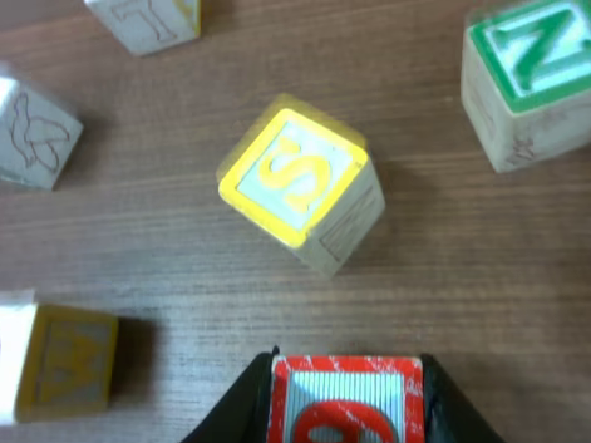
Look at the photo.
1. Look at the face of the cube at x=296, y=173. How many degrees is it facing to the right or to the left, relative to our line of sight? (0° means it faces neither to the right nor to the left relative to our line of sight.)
To the left by 19 deg.
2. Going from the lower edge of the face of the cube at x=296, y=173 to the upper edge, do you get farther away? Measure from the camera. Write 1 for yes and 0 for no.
1
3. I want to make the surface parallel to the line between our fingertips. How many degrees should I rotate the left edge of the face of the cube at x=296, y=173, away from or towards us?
Turn it towards us by 10 deg.
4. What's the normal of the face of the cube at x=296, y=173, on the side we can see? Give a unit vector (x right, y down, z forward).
(-0.30, -0.32, -0.90)
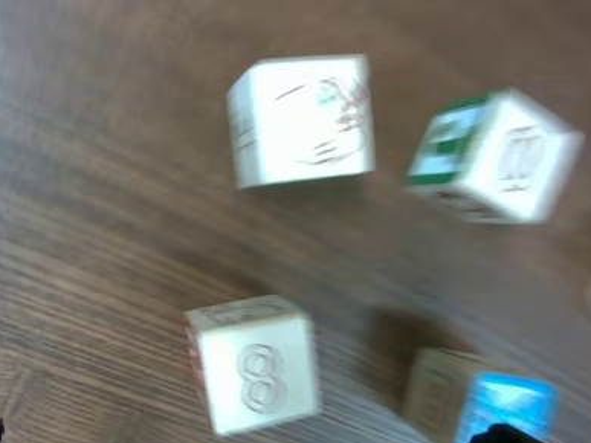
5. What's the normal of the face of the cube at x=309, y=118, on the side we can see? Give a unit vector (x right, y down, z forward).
(0.36, 0.05, -0.93)
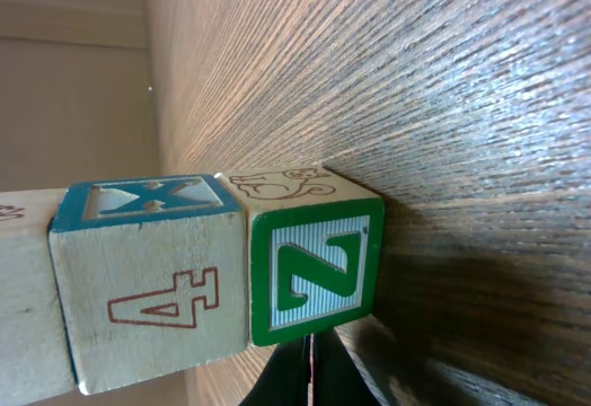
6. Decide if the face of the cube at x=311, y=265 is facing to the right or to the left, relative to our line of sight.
To the right.
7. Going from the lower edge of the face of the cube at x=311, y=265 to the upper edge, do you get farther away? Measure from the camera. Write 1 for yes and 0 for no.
0
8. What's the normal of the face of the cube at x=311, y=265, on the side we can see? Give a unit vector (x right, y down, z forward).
(0.42, 0.31, -0.85)
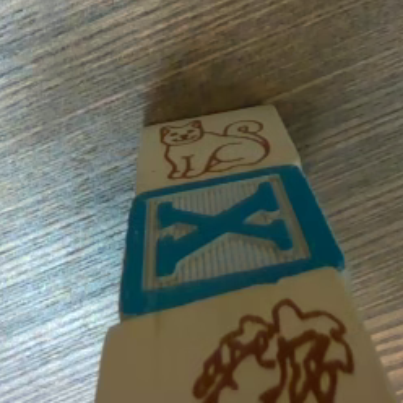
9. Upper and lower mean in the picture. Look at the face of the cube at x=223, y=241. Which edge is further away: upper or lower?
The upper edge.
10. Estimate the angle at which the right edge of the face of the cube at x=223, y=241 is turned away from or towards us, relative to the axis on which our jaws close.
Towards us by 10 deg.
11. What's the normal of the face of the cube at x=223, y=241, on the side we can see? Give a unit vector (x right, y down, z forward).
(-0.20, -0.84, -0.51)
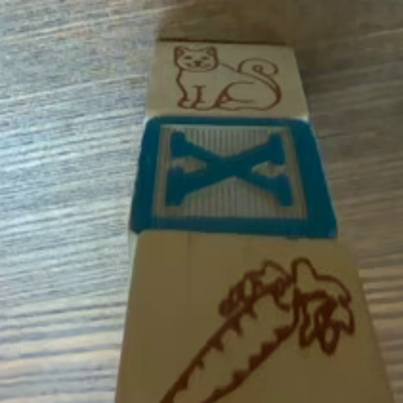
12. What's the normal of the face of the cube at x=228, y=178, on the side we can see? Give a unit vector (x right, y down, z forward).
(0.02, -0.71, -0.71)
